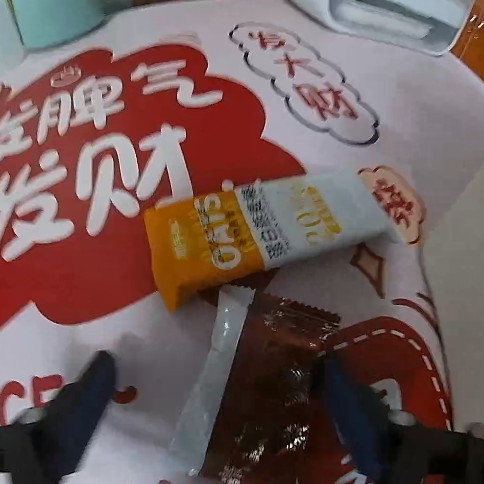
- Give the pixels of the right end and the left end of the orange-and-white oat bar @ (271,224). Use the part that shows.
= (395,196) and (147,257)
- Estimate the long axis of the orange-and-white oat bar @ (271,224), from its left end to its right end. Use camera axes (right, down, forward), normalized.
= (0.94, -0.25, 0.23)
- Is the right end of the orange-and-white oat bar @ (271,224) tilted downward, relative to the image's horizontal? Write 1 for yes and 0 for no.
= 0
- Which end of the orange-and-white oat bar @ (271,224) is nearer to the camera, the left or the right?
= Left
